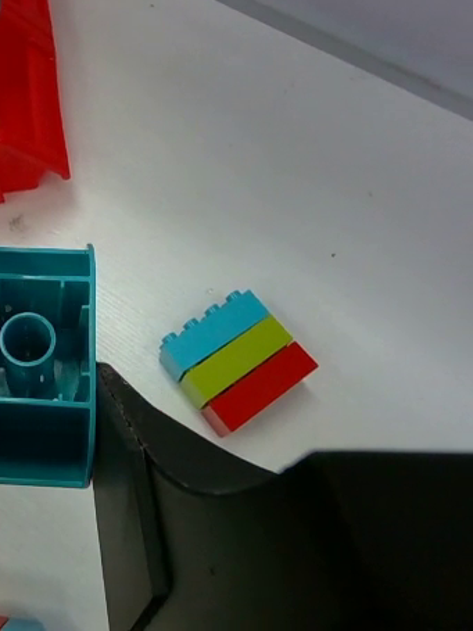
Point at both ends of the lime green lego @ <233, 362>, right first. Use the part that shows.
<281, 326> and <186, 396>
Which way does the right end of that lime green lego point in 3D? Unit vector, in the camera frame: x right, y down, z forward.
x=0.73, y=-0.57, z=0.37
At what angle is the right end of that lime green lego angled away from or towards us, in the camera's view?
Away from us by 19°.
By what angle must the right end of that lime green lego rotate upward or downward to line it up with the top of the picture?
Turn it downward by 37°.
